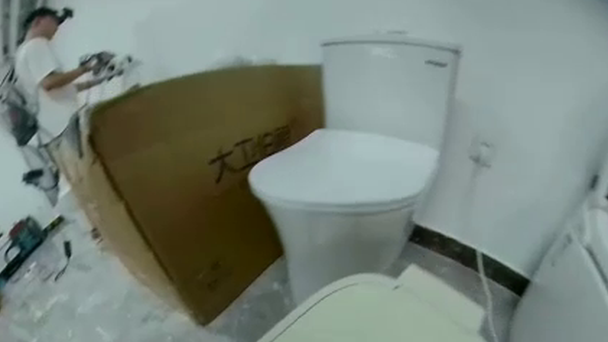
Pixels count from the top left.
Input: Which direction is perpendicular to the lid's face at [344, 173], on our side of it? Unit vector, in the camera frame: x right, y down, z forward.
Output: [-0.08, -0.93, -0.35]
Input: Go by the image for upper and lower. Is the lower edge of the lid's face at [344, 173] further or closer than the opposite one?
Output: closer
